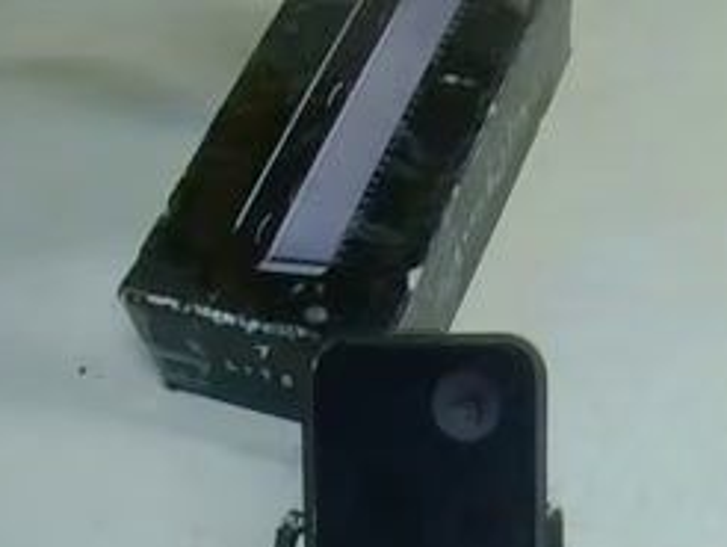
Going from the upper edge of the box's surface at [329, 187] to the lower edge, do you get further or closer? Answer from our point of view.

closer

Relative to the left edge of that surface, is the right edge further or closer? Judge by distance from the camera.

closer

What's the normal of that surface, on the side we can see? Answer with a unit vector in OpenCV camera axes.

[-0.15, -0.71, -0.68]

